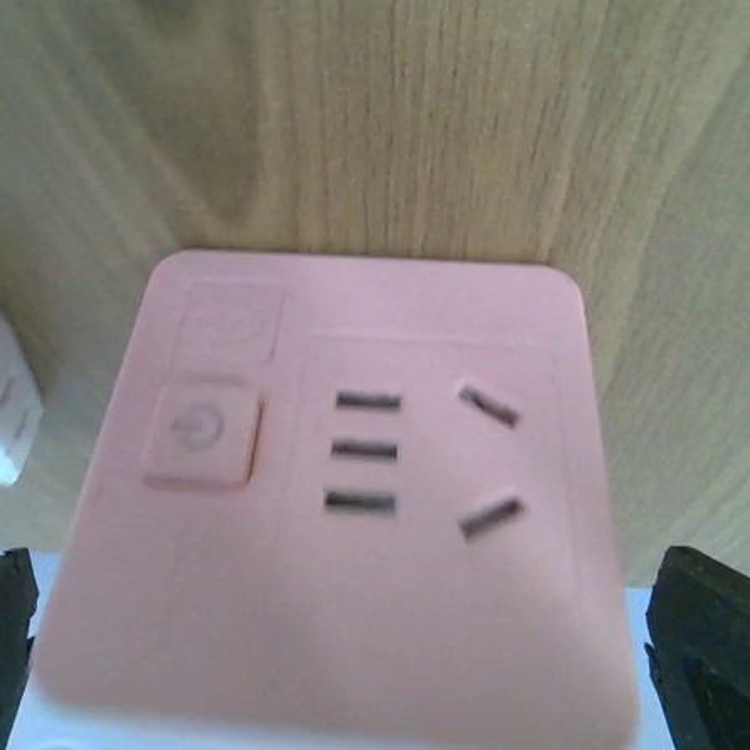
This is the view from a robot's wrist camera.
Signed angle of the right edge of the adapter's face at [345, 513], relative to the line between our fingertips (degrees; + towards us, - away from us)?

0

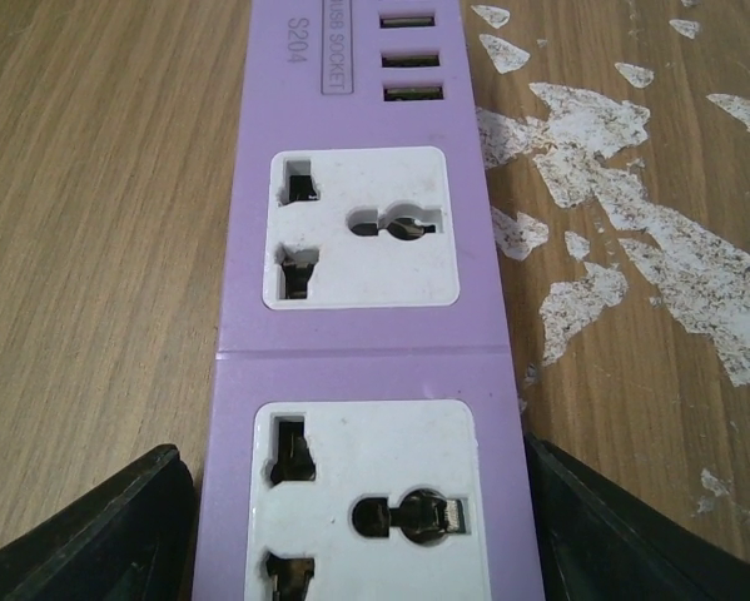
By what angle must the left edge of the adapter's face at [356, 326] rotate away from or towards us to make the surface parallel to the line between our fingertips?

Turn it 2 degrees towards us

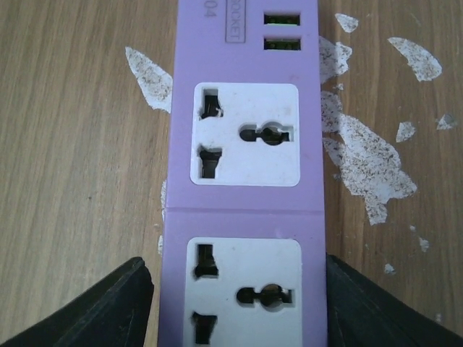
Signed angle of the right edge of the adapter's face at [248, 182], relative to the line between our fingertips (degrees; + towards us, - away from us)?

-1

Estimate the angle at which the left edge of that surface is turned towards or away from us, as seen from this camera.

4 degrees towards

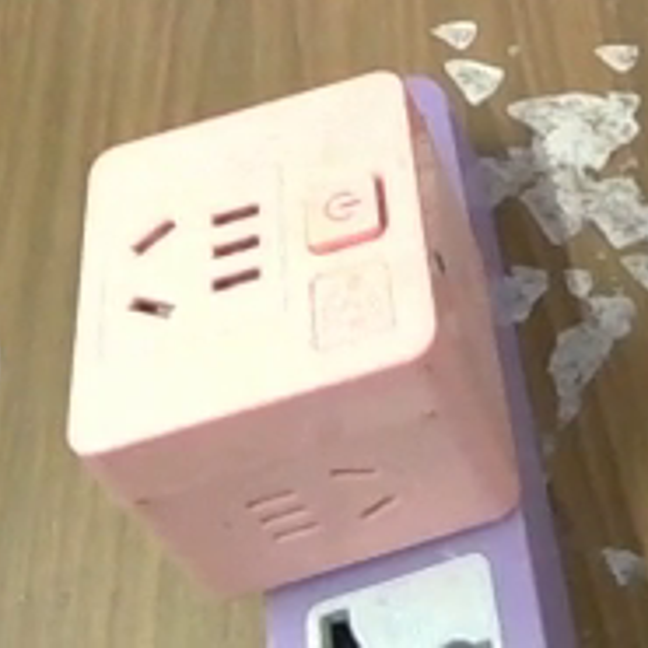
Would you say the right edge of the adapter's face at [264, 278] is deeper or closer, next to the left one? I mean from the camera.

Closer

